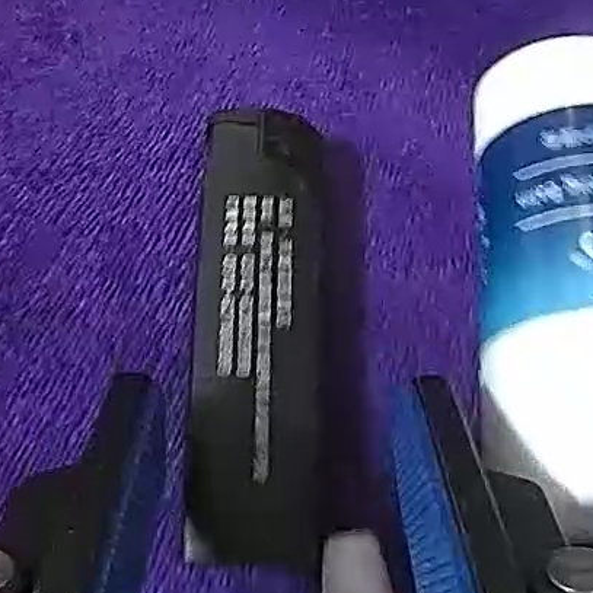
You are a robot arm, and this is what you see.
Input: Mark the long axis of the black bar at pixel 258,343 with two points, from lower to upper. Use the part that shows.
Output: 244,577 and 273,109
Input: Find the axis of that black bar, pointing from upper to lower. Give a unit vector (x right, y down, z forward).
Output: (-0.04, 0.92, -0.38)
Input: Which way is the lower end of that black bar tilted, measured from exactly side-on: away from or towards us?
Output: Towards us.
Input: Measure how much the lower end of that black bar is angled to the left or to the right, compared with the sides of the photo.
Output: To the left by 3°.
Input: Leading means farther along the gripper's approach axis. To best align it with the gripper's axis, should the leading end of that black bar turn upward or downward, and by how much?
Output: Turn it downward by 45°.
